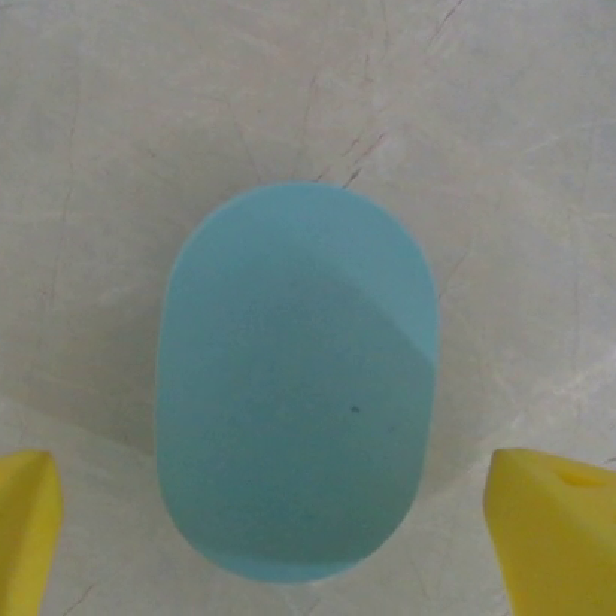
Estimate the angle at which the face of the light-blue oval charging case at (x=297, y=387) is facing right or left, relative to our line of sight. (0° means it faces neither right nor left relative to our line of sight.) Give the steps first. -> Normal (right, down, forward): [0.09, 0.17, -0.98]
Result: 4° right
